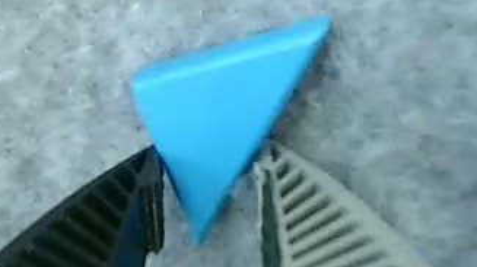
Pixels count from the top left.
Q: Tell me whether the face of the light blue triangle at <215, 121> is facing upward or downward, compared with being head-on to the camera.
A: Down.
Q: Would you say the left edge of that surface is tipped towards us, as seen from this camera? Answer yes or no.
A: No.
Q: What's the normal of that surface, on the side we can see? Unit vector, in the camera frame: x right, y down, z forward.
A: (-0.11, 0.42, -0.90)
